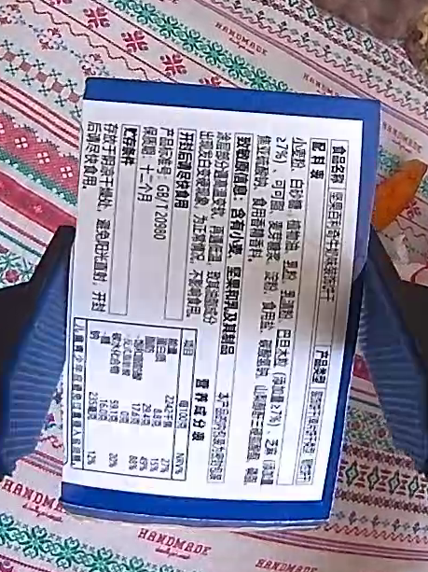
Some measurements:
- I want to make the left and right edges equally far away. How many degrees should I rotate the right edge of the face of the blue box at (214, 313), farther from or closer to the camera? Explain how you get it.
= Normal (right, down, forward): x=0.08, y=0.15, z=-0.99
Result: turn it 4 degrees closer to the camera
